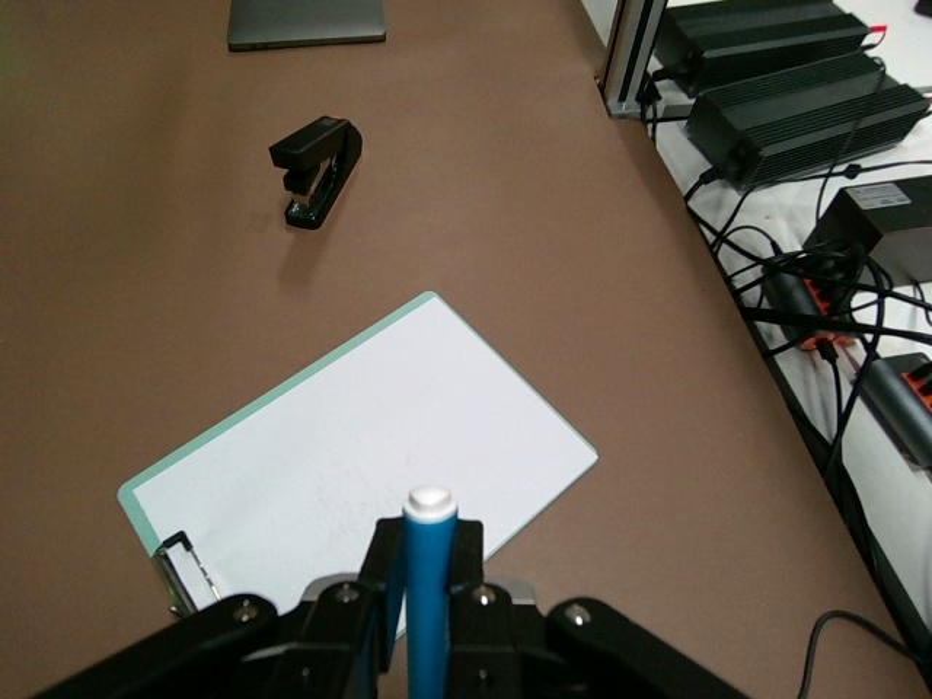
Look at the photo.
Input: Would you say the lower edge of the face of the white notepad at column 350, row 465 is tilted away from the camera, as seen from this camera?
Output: no
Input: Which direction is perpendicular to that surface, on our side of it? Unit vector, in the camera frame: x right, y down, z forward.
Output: [0.03, -0.54, -0.84]
